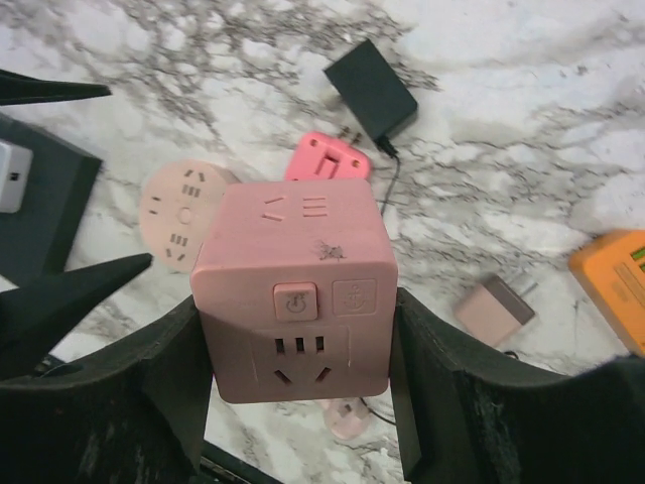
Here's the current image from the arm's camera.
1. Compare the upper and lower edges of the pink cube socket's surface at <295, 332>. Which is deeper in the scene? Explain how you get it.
Normal (right, down, forward): [0.05, 0.47, -0.88]
Result: The lower edge
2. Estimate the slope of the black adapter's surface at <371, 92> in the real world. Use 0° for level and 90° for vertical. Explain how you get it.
Normal (right, down, forward): [-0.22, 0.00, -0.97]
Up: [-0.26, 0.02, -0.96]
Result: 3 degrees
